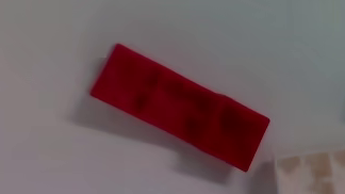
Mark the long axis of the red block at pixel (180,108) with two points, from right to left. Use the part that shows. (258,149) and (101,67)
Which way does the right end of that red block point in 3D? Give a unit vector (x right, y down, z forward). x=0.88, y=0.47, z=-0.06
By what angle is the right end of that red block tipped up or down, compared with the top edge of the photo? 28 deg down
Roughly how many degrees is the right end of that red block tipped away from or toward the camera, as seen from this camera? 3 deg toward the camera
